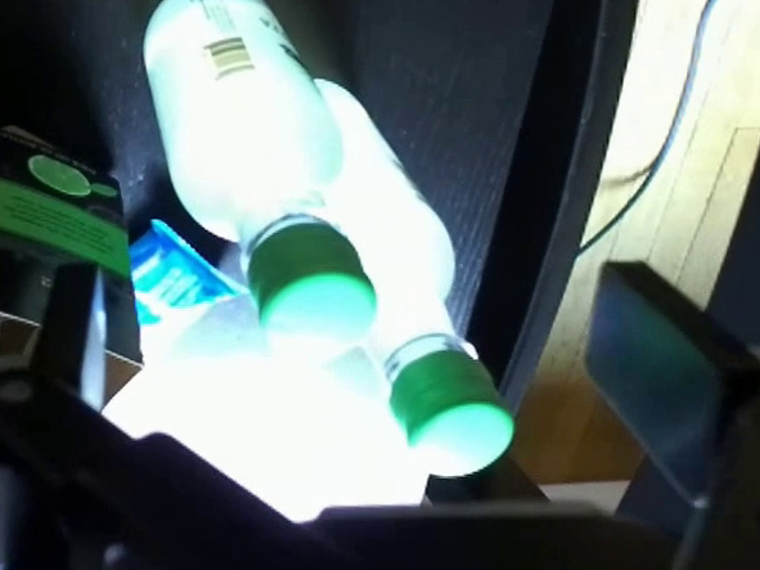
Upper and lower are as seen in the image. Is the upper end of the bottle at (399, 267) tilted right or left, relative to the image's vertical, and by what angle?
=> left by 17°
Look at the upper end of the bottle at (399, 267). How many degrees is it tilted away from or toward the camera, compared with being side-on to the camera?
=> away from the camera by 49°
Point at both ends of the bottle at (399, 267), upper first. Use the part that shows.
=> (339, 73) and (464, 475)
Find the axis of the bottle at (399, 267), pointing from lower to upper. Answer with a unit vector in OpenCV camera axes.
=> (-0.18, -0.68, 0.71)
